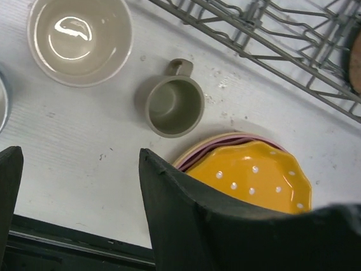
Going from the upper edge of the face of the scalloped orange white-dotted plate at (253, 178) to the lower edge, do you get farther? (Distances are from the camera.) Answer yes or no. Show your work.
Normal (right, down, forward): (0.44, 0.21, -0.87)
Result: yes
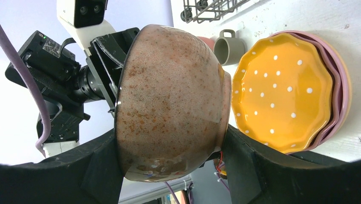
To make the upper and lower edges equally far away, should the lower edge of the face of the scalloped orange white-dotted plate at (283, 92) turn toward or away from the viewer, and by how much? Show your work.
Normal (right, down, forward): (-0.94, 0.03, -0.34)
Result: 0 deg
